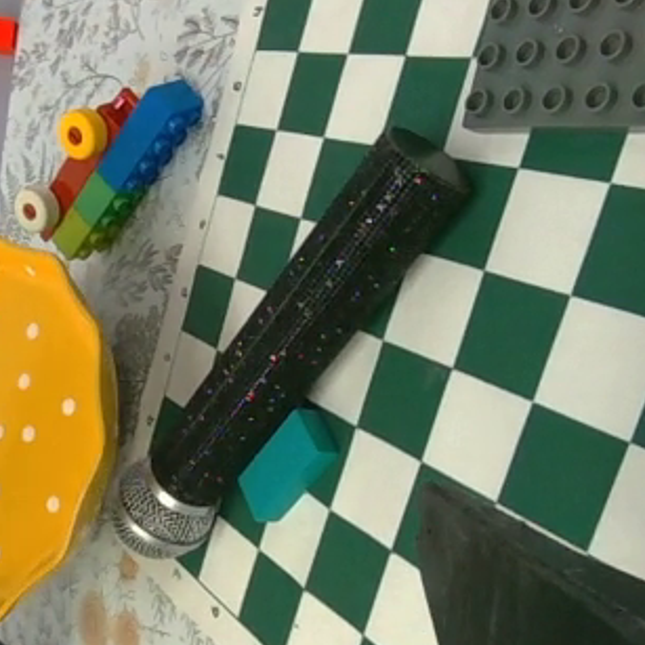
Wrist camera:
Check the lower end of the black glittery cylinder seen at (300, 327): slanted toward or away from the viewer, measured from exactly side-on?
away
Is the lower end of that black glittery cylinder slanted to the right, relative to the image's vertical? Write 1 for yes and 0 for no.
0
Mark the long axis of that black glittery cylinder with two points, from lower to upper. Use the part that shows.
(168, 493) and (440, 151)
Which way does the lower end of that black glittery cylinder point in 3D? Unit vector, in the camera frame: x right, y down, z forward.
x=-0.56, y=0.70, z=0.43
